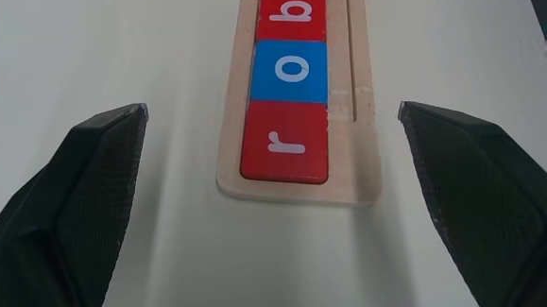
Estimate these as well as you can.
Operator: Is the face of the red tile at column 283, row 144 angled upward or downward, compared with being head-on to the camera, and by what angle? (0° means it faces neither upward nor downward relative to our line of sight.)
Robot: 22 degrees up
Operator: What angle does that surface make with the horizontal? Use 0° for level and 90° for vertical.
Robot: 1 degree
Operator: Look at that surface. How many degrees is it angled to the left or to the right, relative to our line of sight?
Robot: 1 degree left
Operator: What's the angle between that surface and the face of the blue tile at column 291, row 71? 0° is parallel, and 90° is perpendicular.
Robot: 1 degree
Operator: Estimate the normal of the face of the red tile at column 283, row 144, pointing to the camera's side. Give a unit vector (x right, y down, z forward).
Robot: [-0.03, -0.34, -0.94]
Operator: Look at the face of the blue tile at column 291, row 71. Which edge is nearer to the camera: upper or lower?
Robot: Lower
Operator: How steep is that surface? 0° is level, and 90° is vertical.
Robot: 0 degrees
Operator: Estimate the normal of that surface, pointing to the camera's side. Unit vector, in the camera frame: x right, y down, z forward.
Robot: [-0.03, -0.37, -0.93]
